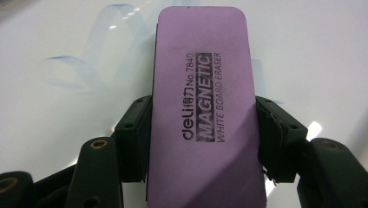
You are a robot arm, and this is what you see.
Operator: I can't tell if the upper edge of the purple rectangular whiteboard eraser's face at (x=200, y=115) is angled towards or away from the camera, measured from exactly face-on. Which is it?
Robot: away from the camera
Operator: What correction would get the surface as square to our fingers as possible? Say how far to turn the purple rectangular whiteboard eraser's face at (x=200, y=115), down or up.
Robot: turn it down by 33 degrees
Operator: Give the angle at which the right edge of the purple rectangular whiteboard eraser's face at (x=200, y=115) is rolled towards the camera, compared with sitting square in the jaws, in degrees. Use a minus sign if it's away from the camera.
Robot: 0
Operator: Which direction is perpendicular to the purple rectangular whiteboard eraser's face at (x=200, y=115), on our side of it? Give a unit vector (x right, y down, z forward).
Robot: x=0.01, y=-0.27, z=-0.96
